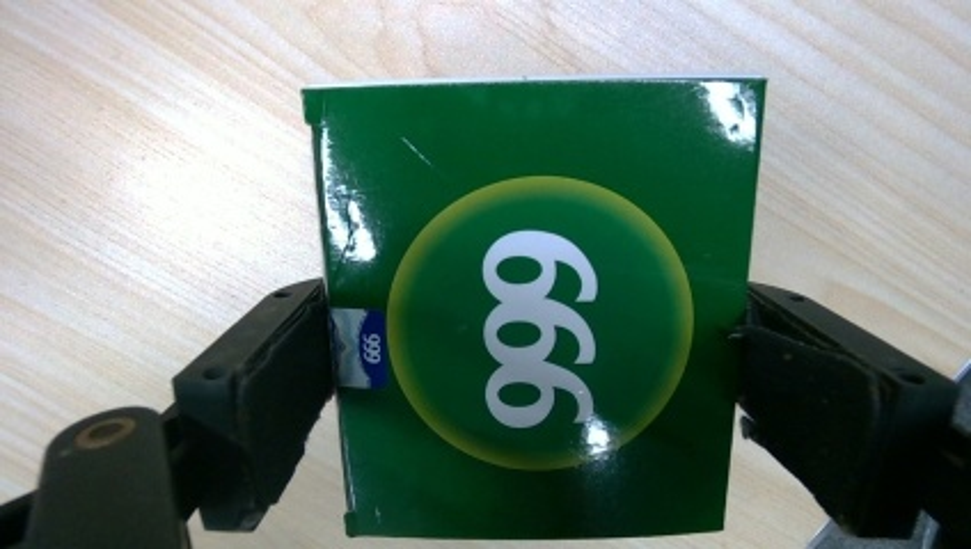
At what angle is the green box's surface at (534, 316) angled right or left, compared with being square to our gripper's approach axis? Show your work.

Normal (right, down, forward): (0.00, 0.23, -0.97)
Fingers: (-0.01, -0.31, 0.95)
Result: 0 degrees

